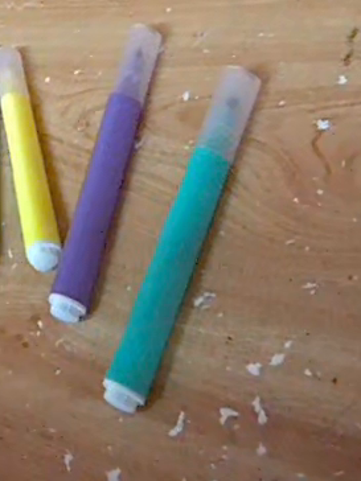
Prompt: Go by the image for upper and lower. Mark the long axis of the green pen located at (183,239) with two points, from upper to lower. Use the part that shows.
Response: (247,70) and (118,409)

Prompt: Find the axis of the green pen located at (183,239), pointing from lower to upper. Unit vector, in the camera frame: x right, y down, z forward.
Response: x=0.36, y=-0.88, z=0.32

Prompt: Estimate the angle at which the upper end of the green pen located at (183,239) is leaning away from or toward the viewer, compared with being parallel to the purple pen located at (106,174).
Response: 5° toward.

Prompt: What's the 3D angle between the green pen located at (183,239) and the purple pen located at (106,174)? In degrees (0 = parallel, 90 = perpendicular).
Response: 9°.

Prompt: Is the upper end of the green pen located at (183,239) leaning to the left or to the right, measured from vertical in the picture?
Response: Right.

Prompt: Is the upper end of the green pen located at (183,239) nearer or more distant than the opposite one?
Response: More distant.

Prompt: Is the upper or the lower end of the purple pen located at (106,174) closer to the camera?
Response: Lower.

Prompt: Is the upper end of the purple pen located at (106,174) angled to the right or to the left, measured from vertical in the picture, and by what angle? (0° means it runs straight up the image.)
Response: 16° right.

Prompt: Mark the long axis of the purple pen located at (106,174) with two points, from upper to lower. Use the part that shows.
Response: (147,26) and (64,321)

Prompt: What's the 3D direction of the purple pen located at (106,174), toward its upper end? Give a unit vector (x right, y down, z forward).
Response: x=0.23, y=-0.88, z=0.41

